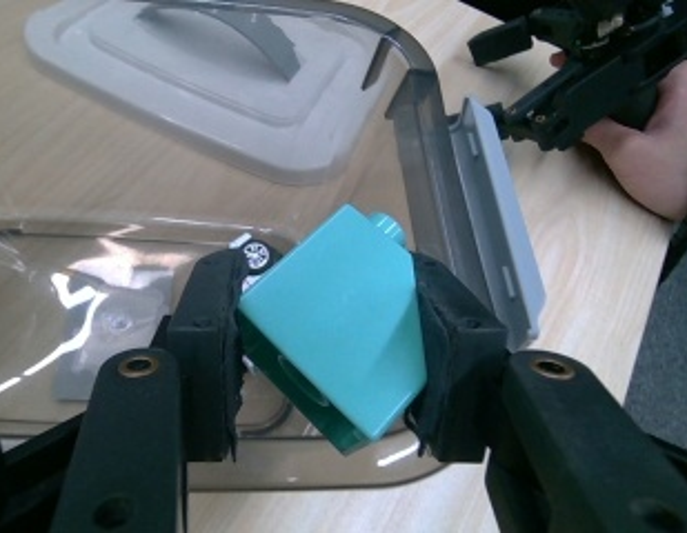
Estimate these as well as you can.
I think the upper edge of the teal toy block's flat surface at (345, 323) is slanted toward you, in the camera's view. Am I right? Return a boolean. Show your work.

Normal (right, down, forward): x=0.18, y=-0.48, z=-0.86
Result: False

